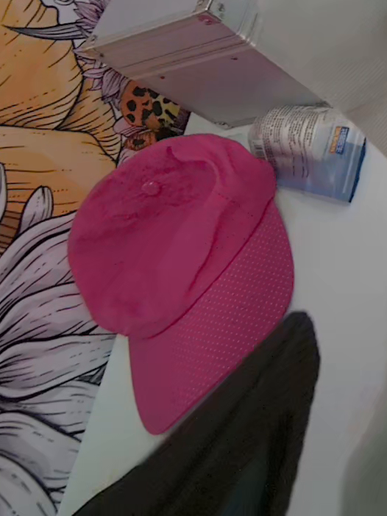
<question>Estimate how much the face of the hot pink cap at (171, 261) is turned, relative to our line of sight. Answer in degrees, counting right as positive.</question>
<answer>-49</answer>
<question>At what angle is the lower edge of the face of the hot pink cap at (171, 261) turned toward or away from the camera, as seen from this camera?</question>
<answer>6 degrees away</answer>
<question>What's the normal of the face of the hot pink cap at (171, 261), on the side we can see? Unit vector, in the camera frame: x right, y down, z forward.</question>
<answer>x=-0.73, y=0.07, z=-0.68</answer>
